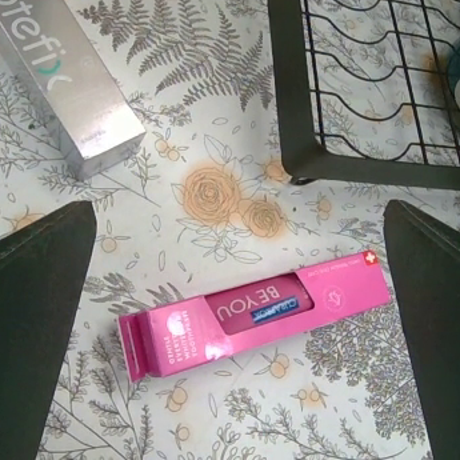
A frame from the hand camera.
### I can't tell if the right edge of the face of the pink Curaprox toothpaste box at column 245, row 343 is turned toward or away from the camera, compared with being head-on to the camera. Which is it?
Away.

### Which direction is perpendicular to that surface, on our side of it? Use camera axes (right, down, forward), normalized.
(0.33, -0.22, -0.92)

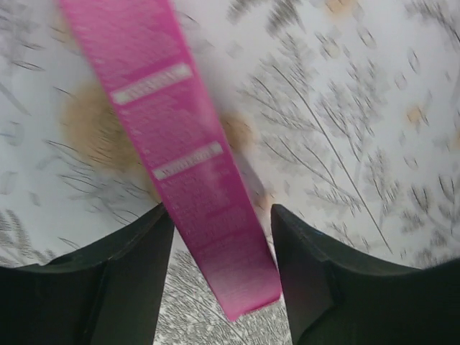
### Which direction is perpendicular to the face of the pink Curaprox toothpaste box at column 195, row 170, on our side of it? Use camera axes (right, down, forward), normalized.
(0.20, 0.34, -0.92)

